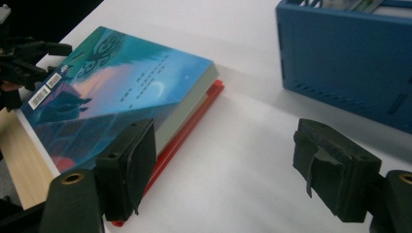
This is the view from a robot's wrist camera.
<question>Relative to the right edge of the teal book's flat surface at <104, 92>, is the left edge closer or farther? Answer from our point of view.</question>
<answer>Farther</answer>
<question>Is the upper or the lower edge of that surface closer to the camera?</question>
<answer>The lower edge</answer>
